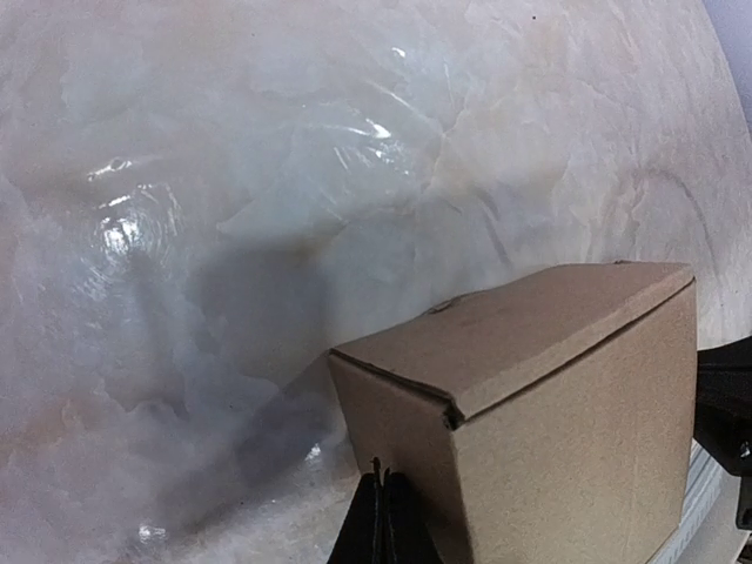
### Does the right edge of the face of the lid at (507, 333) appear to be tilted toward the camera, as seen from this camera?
Yep

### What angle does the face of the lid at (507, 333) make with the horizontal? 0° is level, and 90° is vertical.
88 degrees

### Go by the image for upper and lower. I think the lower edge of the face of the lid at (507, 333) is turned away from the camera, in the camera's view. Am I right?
Nope

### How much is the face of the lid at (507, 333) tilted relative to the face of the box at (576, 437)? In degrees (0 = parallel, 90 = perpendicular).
89 degrees

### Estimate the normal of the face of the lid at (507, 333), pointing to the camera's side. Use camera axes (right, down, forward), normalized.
(-0.23, -0.96, -0.15)

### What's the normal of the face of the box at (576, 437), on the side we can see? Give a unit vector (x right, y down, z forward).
(0.39, 0.02, -0.92)

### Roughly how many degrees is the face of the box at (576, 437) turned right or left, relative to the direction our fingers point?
Right by 25 degrees

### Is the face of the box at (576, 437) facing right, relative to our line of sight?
Yep

